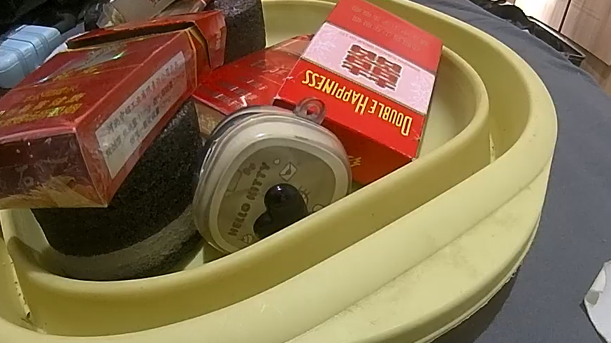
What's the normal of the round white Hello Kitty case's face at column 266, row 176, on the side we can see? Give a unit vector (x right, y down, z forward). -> (0.19, 0.44, -0.88)
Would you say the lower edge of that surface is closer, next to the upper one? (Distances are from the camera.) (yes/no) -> no
